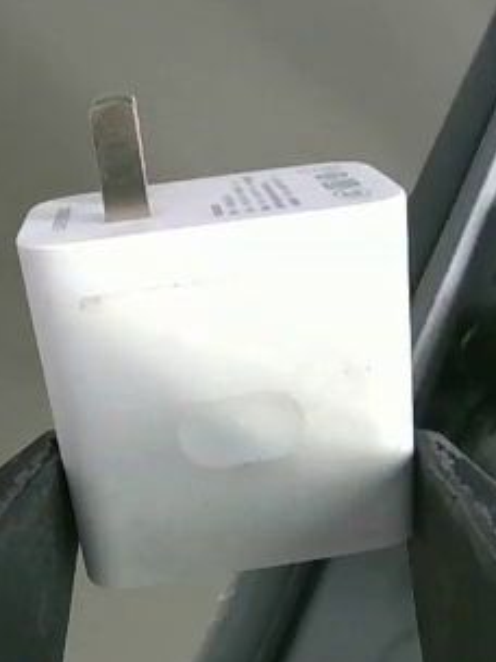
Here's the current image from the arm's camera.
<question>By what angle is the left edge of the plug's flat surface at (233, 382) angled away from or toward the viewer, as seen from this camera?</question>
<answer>6° toward</answer>
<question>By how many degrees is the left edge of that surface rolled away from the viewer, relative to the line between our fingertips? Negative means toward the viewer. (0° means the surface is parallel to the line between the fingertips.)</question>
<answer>-6</answer>
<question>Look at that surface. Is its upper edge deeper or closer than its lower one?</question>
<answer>closer</answer>
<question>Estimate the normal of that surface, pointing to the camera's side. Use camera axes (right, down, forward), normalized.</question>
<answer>(0.10, 0.38, -0.92)</answer>
